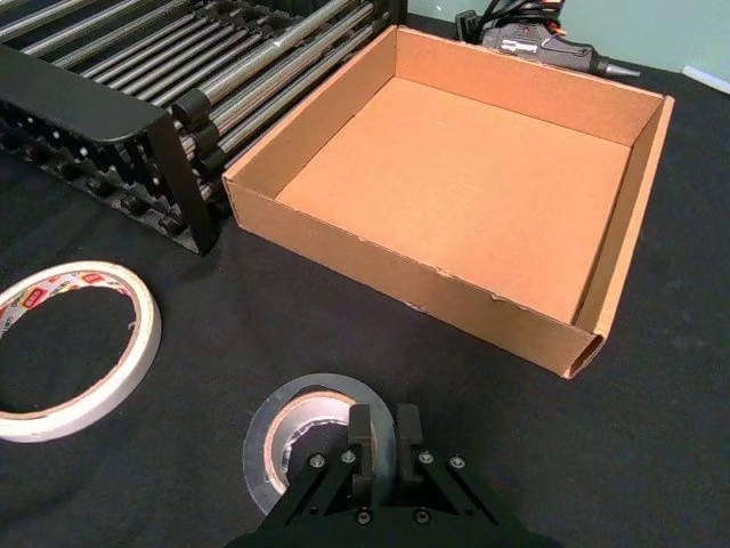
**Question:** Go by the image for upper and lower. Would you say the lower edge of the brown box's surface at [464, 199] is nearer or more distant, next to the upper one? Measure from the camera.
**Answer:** nearer

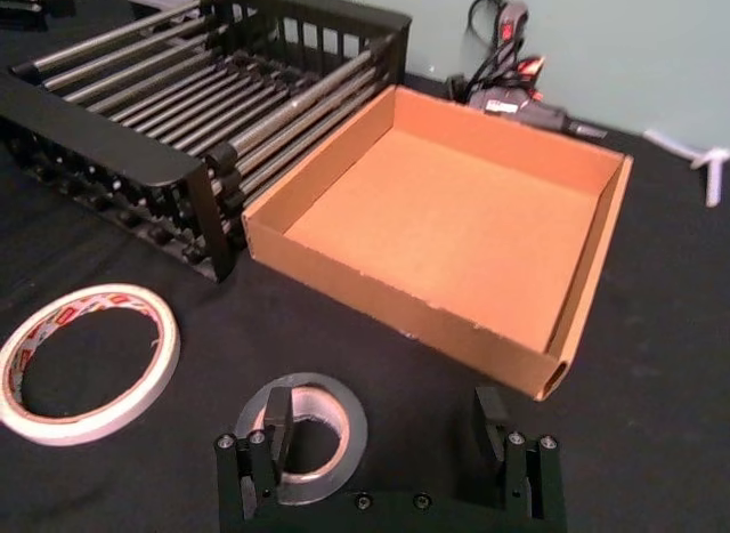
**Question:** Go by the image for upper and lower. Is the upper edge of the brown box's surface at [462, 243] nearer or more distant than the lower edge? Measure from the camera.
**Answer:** more distant

